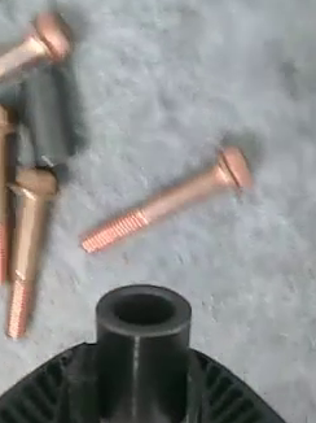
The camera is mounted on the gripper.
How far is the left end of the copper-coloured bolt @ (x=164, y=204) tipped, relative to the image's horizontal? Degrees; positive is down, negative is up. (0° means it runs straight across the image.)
27

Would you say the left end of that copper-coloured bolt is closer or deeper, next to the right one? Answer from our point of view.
deeper

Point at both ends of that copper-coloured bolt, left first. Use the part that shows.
(x=82, y=247) and (x=246, y=162)

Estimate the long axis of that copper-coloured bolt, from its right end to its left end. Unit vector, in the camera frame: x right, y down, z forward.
[-0.87, 0.45, 0.20]

